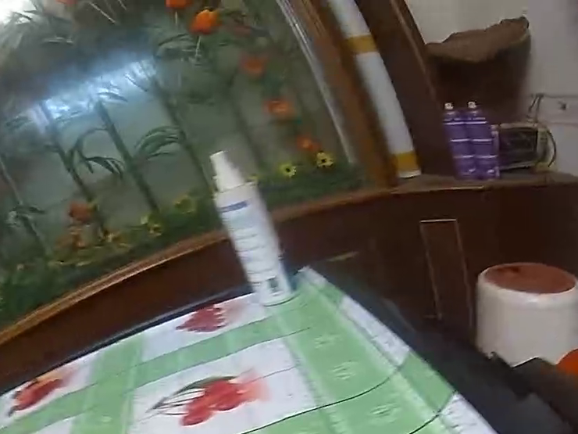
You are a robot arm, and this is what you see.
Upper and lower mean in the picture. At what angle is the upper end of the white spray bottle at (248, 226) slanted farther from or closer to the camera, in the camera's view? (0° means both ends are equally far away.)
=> closer by 6°
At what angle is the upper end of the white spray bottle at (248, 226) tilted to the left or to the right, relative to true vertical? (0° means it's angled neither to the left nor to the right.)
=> left by 1°
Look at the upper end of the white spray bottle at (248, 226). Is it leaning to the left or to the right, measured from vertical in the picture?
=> left
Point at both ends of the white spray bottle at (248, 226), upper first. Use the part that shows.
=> (215, 152) and (278, 303)
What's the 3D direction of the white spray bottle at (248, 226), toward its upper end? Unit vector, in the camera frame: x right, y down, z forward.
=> [-0.31, -0.95, -0.10]
